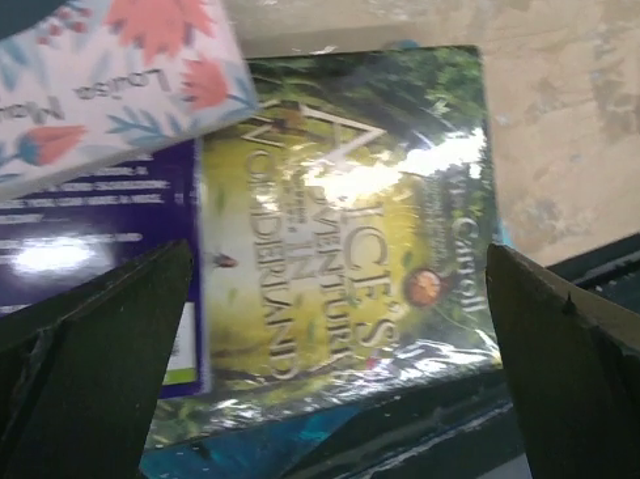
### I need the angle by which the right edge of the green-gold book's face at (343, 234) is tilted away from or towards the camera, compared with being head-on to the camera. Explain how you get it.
Normal (right, down, forward): x=0.20, y=0.13, z=-0.97
Result: away from the camera by 14°

